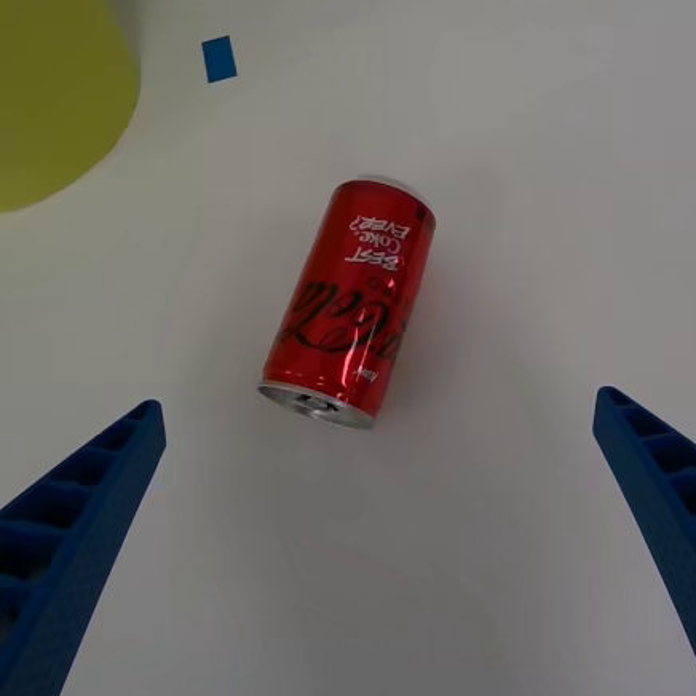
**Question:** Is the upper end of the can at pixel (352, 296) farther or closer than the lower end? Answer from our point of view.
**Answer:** Farther

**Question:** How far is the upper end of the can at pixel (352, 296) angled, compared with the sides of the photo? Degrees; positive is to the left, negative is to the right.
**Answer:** -17

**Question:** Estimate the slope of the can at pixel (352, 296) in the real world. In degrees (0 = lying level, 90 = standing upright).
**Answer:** 1 degree

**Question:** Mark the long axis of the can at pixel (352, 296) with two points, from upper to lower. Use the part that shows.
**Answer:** (388, 179) and (314, 417)

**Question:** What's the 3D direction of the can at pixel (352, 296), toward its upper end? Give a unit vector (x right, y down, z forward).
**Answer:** x=0.28, y=-0.92, z=0.26

